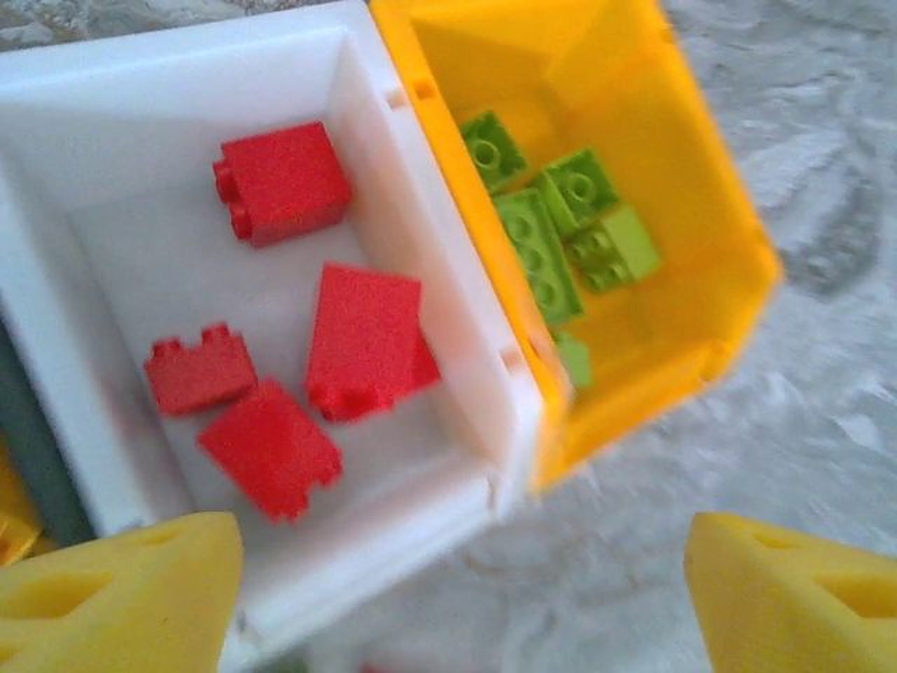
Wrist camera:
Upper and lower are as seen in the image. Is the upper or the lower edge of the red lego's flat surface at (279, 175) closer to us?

Lower

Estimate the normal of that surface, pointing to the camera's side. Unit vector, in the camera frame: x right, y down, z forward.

x=0.35, y=-0.13, z=-0.93

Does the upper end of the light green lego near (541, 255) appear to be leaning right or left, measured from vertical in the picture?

Left

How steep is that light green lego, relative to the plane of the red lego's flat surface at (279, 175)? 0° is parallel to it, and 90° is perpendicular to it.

2°

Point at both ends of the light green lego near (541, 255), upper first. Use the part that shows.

(514, 189) and (568, 320)

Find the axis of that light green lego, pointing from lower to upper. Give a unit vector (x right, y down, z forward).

x=-0.37, y=-0.93, z=0.04

